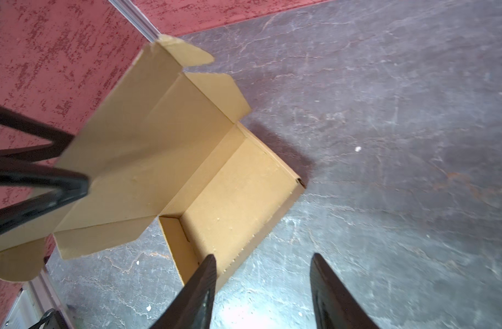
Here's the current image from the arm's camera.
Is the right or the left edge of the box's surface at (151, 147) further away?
The right edge
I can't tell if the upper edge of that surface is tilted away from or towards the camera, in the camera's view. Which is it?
Towards the camera
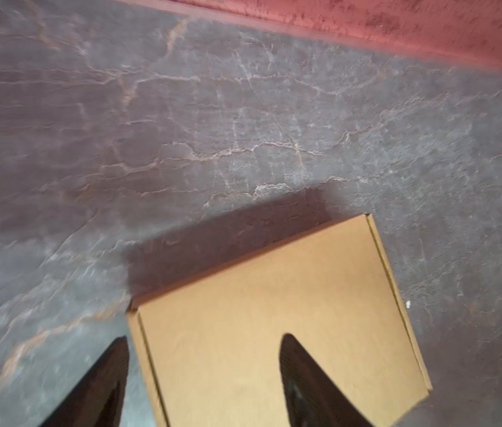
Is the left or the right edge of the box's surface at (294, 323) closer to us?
The left edge
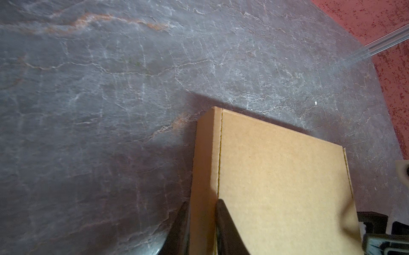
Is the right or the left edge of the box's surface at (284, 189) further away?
The right edge
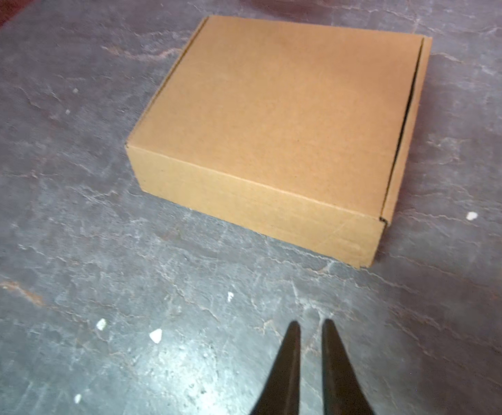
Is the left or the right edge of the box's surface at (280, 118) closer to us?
The right edge
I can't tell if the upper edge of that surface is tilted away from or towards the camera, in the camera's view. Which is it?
Away from the camera
